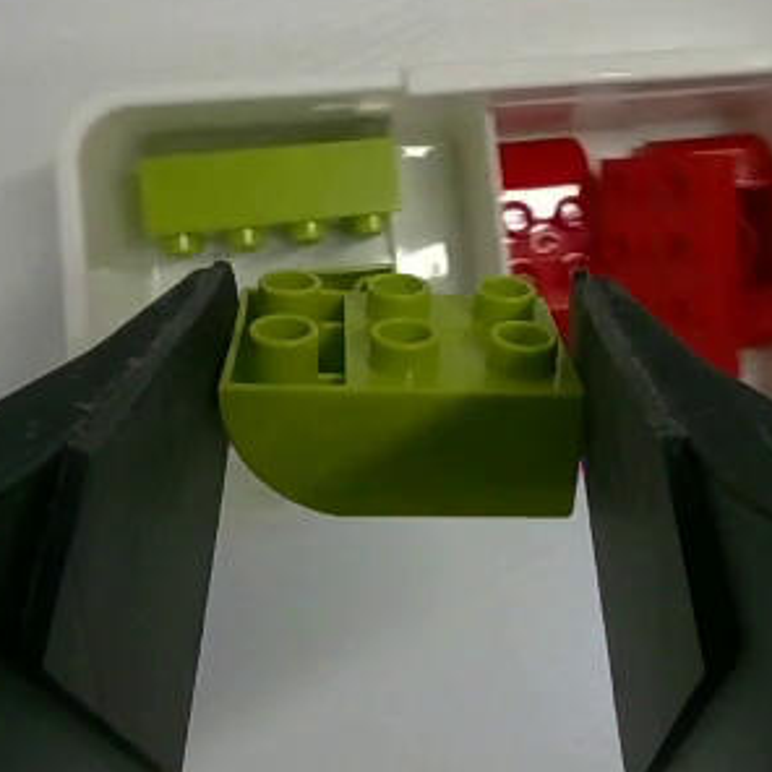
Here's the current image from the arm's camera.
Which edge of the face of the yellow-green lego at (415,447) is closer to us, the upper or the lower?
The upper edge.
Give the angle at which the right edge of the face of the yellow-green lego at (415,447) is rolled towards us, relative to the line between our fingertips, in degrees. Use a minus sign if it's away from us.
-5
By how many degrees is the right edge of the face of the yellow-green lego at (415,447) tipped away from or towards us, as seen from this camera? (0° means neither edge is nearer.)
Away from us by 4 deg.
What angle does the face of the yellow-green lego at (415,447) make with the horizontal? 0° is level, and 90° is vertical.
30 deg.
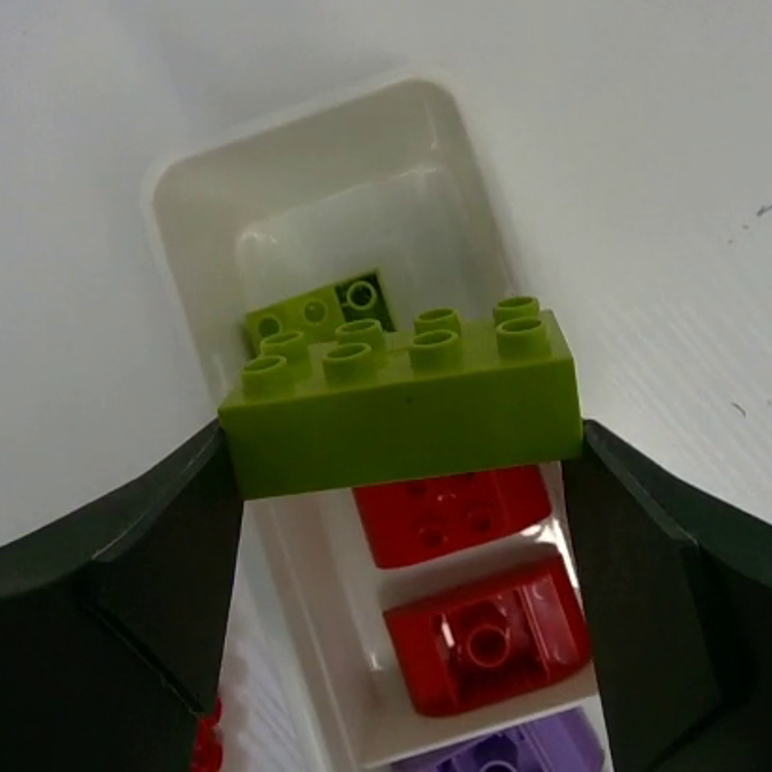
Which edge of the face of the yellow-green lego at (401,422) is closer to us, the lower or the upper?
The upper edge.
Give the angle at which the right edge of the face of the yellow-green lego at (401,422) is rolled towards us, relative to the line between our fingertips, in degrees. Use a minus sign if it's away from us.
3
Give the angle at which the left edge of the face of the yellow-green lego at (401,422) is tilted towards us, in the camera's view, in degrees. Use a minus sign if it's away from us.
-4
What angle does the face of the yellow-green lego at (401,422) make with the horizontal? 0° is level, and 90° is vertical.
19 deg.
